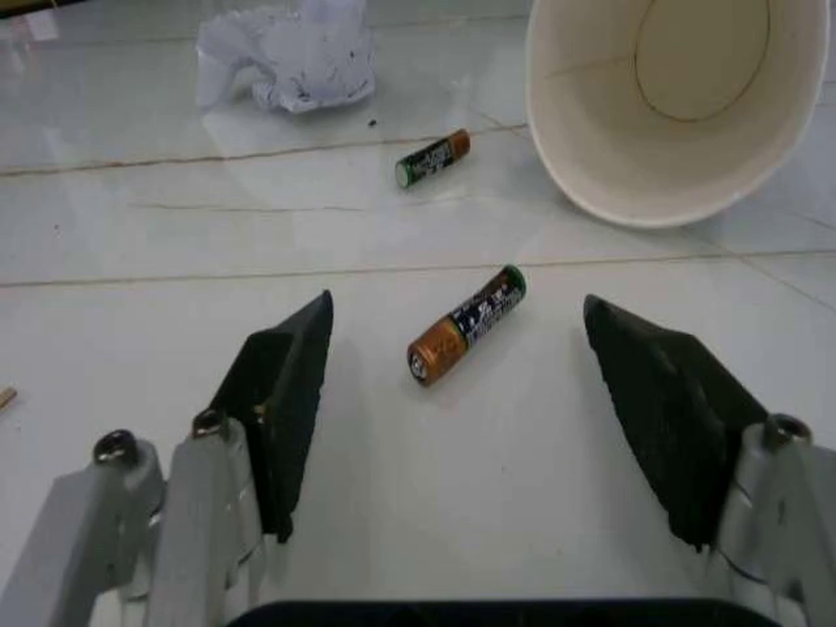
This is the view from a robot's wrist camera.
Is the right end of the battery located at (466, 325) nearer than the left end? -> no
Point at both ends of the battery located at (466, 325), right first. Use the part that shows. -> (523, 274) and (411, 374)
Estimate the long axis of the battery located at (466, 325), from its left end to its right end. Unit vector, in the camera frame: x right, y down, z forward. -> x=0.73, y=-0.44, z=0.52
